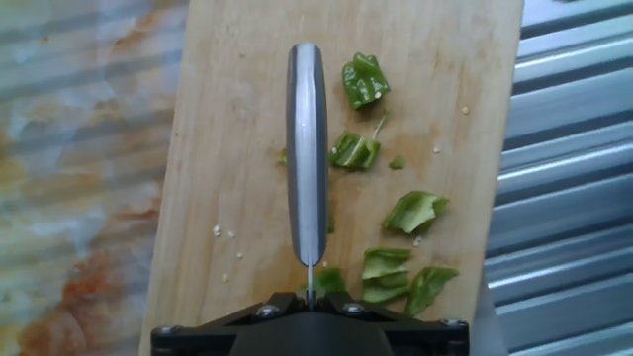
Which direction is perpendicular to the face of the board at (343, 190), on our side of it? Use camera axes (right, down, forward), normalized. x=0.03, y=0.06, z=-1.00
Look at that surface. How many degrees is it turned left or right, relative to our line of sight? 5 degrees right
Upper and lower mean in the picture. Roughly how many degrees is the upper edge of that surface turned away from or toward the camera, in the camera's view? 5 degrees toward
